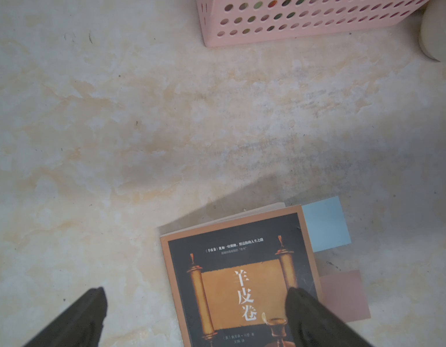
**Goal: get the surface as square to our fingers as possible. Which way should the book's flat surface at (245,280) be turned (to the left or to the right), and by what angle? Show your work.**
Normal (right, down, forward): (0.09, 0.04, -1.00)
Fingers: (-0.16, -0.43, 0.89)
Result: turn it 6° right

